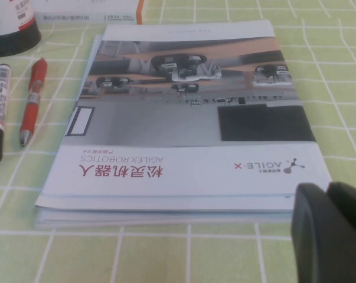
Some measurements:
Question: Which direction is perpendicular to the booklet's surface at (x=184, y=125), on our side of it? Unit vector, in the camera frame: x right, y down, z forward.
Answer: x=-0.02, y=-0.73, z=-0.68

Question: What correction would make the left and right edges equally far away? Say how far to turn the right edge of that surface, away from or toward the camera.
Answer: 0°

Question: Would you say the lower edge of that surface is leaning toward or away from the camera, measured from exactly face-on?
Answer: Toward the camera

